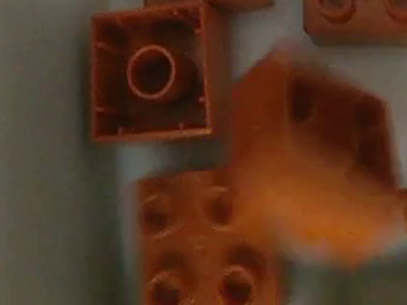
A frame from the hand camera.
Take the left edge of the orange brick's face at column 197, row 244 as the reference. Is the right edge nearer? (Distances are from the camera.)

yep

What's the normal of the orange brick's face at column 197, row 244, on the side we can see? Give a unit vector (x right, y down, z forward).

x=-0.20, y=-0.02, z=-0.98

